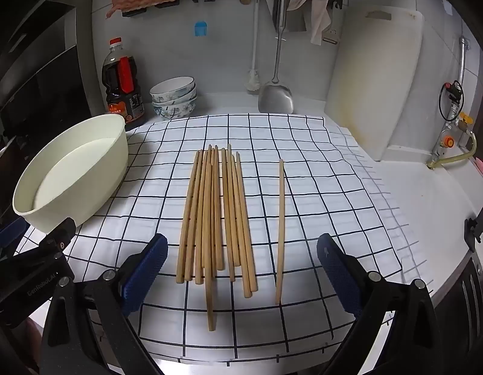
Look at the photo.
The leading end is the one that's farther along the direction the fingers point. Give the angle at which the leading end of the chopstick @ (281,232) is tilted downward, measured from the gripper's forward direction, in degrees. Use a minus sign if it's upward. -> -30
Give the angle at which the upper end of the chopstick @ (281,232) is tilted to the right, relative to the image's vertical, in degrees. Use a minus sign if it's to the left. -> 2
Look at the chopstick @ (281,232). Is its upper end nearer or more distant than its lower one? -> more distant
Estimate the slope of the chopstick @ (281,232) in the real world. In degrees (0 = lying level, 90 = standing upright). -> 0 deg
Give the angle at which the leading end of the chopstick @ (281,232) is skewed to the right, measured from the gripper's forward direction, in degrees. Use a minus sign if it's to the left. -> 10
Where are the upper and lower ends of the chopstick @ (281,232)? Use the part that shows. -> (281,159) and (277,304)
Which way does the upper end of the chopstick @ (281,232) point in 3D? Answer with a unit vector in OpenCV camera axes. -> [0.15, -0.70, 0.70]
